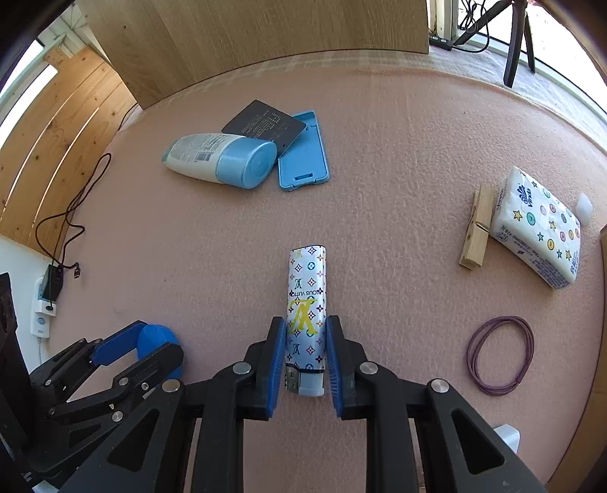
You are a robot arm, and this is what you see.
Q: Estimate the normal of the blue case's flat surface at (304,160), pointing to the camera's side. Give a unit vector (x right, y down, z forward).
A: (-0.24, -0.34, -0.91)
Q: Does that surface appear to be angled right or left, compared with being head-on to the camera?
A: Left
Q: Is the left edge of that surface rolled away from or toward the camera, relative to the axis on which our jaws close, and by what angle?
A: Away by 14°
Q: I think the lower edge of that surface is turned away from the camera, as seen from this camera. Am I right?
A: No
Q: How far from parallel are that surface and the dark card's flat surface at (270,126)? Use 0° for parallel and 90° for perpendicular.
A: 15°
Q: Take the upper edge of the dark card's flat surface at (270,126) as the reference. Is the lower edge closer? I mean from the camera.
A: Yes
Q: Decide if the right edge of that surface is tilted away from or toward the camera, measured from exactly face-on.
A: Toward
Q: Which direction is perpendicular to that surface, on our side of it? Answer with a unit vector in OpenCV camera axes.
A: (-0.46, -0.19, -0.87)
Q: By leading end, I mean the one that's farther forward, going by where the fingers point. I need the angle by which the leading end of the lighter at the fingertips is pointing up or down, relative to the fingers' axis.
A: Up by 58°
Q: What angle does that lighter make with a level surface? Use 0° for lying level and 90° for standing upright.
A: 0°
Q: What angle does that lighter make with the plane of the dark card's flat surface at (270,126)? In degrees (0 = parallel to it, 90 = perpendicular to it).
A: 8°
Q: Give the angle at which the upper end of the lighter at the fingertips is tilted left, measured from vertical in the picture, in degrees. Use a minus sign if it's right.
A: -1
